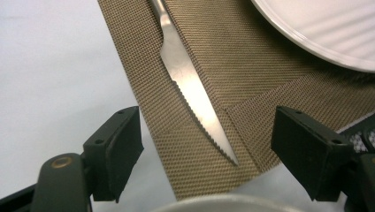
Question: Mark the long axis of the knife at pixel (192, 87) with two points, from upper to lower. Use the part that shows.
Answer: (150, 0) and (230, 168)

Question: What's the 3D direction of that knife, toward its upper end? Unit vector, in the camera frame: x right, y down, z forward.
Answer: (-0.40, -0.88, 0.26)

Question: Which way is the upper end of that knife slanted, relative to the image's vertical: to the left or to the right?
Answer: Left

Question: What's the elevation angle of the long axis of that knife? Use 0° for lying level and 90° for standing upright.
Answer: 1 deg

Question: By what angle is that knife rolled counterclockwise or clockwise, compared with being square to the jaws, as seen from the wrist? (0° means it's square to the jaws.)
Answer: CCW by 29 deg

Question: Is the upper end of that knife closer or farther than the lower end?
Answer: Farther

